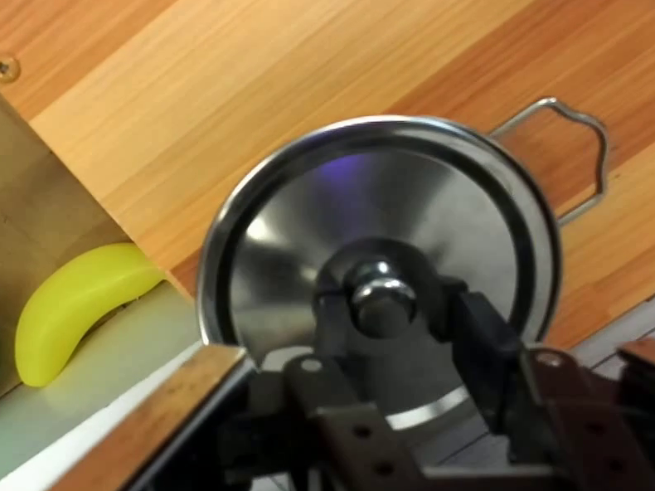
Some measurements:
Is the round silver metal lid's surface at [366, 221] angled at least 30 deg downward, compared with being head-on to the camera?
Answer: No.
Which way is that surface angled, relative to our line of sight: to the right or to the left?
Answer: Right.
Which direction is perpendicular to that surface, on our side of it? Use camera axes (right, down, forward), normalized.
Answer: (0.08, 0.32, -0.95)
